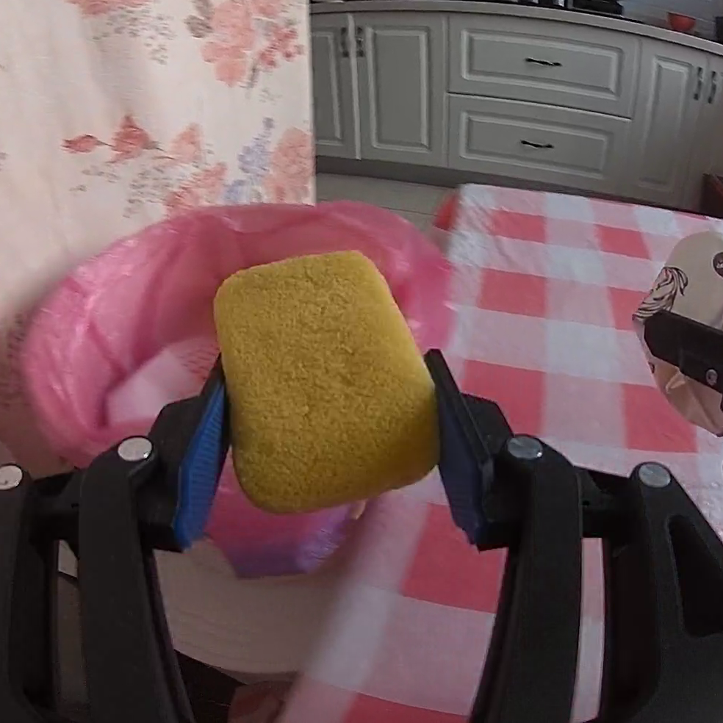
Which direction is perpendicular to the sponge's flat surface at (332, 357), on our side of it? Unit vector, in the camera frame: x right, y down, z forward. x=0.01, y=-0.49, z=-0.87
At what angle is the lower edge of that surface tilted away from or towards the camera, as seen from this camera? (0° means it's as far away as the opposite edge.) 30 degrees towards
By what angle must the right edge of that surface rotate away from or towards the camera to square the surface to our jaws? turn it 4 degrees away from the camera
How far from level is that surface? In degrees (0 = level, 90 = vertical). 15 degrees
